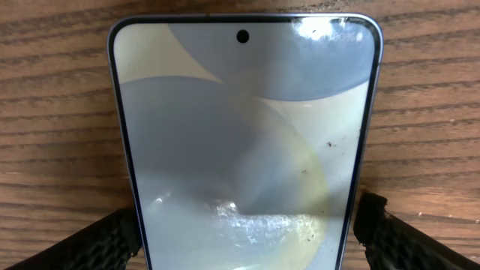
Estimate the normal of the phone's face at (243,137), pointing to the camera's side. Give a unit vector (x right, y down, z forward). x=-0.02, y=0.35, z=-0.94
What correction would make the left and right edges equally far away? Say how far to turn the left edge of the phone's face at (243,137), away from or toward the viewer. 0 deg
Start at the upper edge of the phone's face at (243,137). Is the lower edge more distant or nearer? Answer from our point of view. more distant
